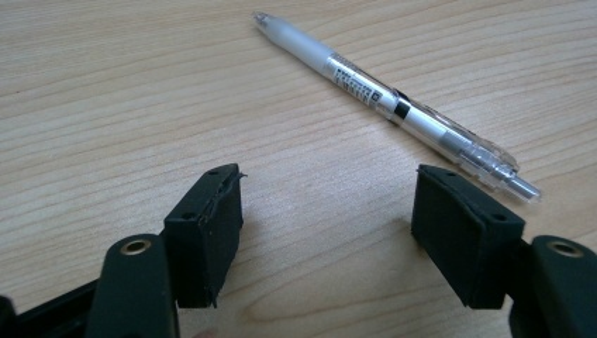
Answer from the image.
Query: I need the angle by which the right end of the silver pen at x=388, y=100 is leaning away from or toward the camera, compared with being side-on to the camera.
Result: toward by 17°
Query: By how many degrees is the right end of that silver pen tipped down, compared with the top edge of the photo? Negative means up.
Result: 32
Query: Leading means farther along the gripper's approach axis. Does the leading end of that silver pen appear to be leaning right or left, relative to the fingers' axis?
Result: left
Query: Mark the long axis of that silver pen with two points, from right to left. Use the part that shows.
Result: x=542, y=197 and x=252, y=16
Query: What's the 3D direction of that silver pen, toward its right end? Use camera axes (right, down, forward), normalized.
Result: (0.73, 0.59, -0.33)
